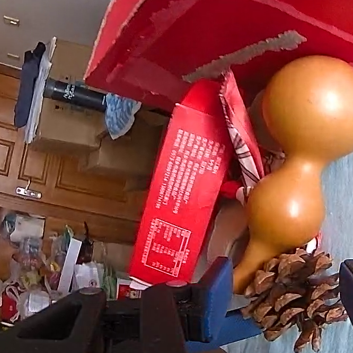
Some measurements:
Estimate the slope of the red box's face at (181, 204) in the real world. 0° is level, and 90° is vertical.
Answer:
62°
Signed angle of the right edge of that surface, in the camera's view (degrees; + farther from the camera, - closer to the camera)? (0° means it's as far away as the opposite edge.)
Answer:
-8
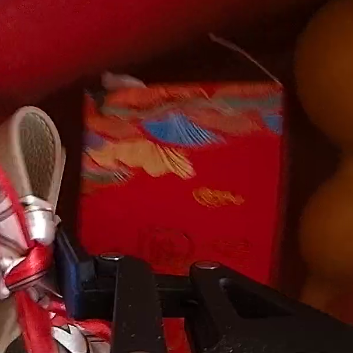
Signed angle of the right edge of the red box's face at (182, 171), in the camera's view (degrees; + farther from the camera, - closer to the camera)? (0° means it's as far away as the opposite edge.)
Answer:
-22
